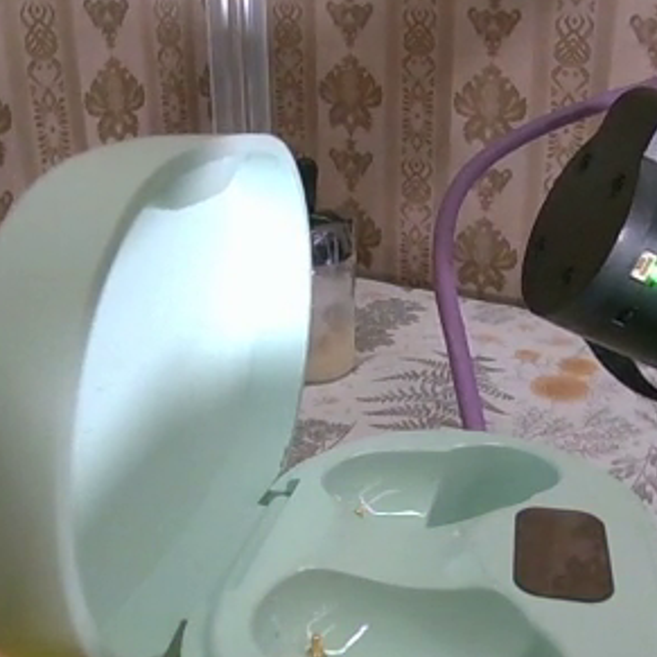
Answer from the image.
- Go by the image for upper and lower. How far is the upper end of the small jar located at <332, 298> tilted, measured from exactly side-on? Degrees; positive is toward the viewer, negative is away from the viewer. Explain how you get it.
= Ends: upper <333, 213>; lower <332, 383>
Axis, lower to upper (right, down, forward): [0.01, -0.91, -0.42]
Result: 23
